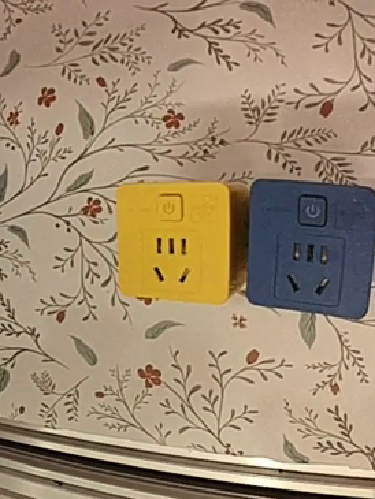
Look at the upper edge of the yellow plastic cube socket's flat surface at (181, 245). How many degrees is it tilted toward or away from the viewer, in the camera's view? Toward by 6 deg.
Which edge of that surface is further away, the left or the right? Left.
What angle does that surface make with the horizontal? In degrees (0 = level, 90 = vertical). 1 deg.
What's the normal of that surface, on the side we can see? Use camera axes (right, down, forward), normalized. [-0.30, 0.11, -0.95]
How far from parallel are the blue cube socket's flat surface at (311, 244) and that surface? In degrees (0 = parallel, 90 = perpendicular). 2 deg.
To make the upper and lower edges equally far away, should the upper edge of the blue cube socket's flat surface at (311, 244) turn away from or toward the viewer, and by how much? Turn it away from the viewer by 5 deg.
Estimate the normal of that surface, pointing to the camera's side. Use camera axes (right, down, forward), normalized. [-0.33, 0.10, -0.94]
